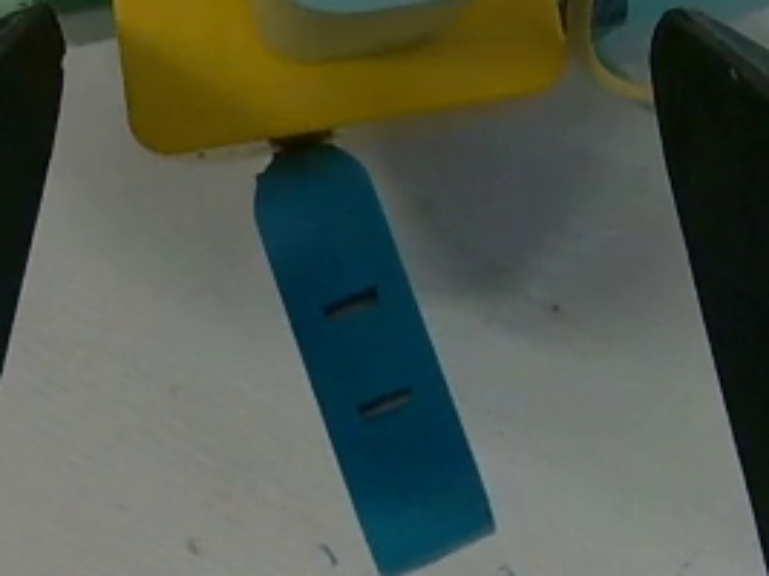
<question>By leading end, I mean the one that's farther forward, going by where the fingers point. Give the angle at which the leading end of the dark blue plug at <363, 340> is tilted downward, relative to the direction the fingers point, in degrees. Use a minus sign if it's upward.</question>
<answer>-26</answer>
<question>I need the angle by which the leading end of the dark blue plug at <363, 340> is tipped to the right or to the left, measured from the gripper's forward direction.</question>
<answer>24 deg to the left</answer>
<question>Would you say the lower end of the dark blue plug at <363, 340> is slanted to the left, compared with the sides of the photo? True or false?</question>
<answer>False</answer>
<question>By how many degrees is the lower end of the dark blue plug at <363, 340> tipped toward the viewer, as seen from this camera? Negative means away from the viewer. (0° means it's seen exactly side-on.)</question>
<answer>-7</answer>
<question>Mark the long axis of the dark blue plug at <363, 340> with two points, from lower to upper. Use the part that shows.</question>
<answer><444, 556> and <291, 147></answer>
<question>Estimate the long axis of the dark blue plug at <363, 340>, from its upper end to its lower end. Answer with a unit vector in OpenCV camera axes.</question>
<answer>(0.37, 0.93, 0.09)</answer>
